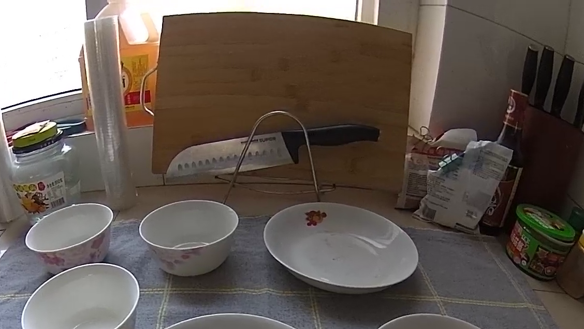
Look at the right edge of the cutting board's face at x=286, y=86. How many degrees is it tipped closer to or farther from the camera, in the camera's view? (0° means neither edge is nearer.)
0 degrees
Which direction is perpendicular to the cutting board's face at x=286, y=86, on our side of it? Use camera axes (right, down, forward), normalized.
x=0.02, y=-0.02, z=-1.00
